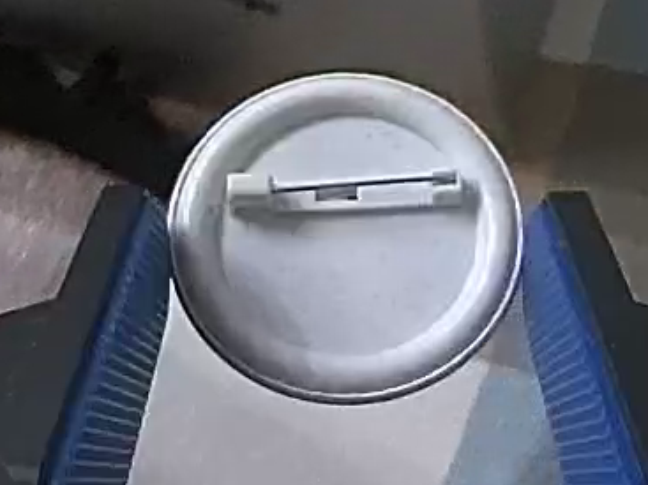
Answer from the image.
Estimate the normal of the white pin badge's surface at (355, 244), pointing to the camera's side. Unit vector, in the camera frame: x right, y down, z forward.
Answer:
x=-0.01, y=-0.29, z=-0.96
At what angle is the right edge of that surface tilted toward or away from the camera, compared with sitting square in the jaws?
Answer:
away from the camera by 1°
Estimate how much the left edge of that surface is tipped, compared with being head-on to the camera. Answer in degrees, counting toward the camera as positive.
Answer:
1
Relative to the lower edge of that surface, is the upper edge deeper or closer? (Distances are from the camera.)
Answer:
deeper
